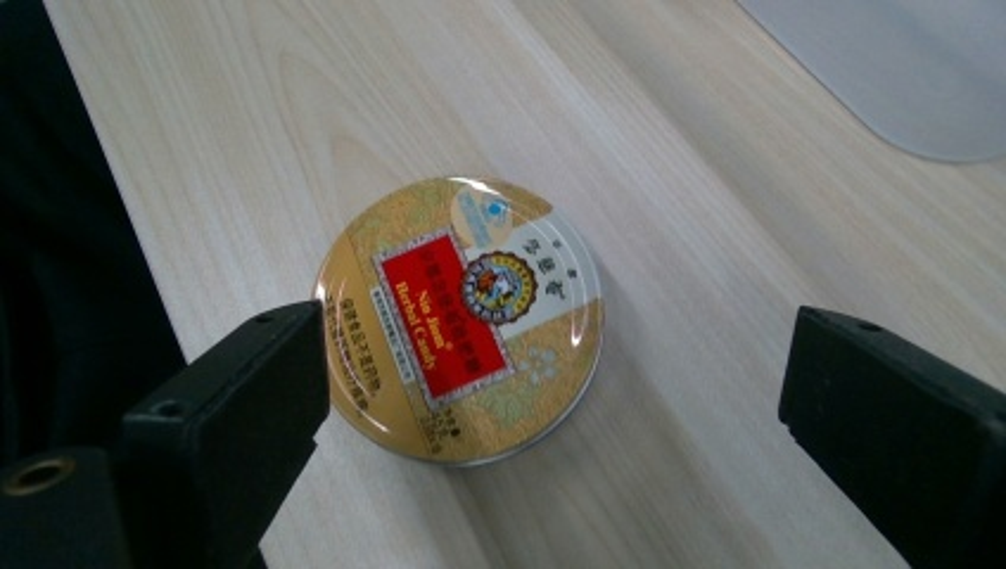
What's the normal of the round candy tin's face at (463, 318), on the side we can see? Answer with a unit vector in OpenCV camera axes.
[-0.06, -0.32, -0.94]
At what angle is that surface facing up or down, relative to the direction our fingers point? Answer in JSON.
{"direction": "up", "degrees": 37}
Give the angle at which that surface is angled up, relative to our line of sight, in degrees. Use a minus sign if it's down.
15
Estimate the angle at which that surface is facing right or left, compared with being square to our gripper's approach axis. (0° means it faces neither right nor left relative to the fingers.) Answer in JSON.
{"direction": "left", "degrees": 5}
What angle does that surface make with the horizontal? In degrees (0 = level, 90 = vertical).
0°
